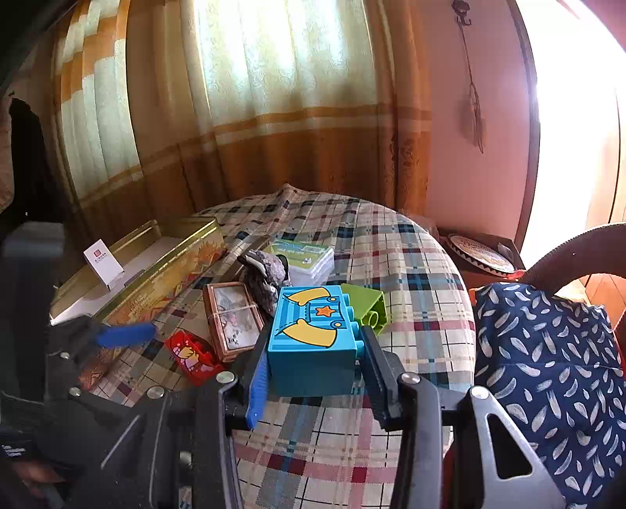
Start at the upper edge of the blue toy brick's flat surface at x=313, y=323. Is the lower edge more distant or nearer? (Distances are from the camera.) Nearer
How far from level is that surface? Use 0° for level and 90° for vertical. 14 degrees
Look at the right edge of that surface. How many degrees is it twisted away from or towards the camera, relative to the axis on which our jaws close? 2 degrees towards
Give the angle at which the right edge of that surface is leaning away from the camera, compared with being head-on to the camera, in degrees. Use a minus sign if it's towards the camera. -3
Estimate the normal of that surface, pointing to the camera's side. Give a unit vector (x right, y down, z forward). (-0.03, -0.95, -0.32)
